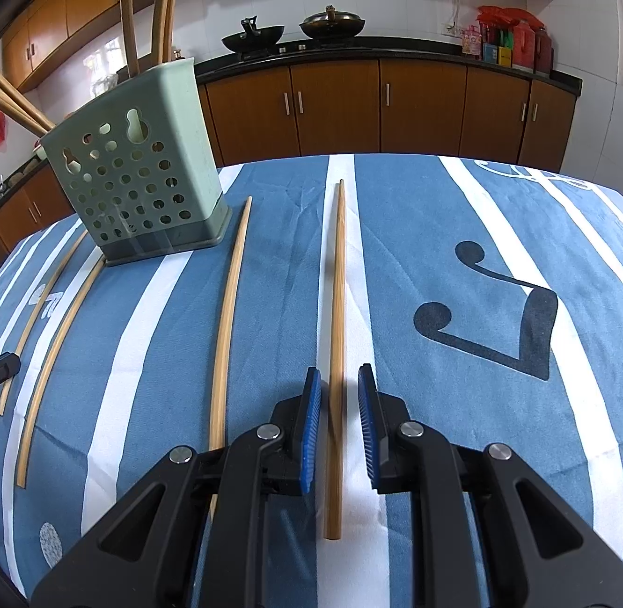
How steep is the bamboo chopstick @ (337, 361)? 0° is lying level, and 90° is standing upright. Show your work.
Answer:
Ends: upper (342, 179); lower (333, 539)
Axis, lower to upper (right, down, forward): x=0.08, y=-0.77, z=0.63
Up: x=-0.12, y=-0.65, z=-0.75
Result: 1°
